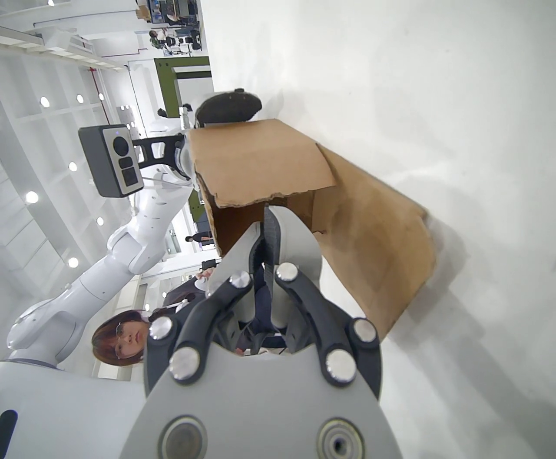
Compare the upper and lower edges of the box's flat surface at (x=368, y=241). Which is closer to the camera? Upper
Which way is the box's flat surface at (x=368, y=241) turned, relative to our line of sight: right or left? Left
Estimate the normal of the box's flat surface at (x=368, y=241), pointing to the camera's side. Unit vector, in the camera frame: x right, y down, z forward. x=-0.94, y=0.19, z=-0.27
